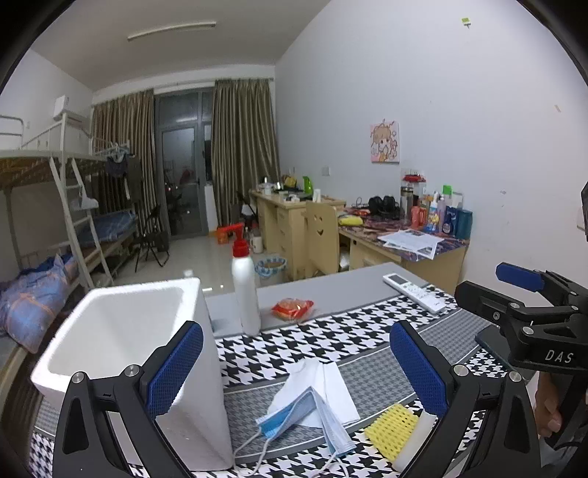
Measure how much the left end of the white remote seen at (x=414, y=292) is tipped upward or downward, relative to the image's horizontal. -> 31° up
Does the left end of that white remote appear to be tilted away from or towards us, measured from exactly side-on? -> Away
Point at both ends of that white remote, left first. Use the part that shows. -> (x=384, y=274) and (x=443, y=310)
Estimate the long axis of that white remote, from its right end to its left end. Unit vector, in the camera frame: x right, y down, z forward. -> [-0.37, -0.26, 0.89]
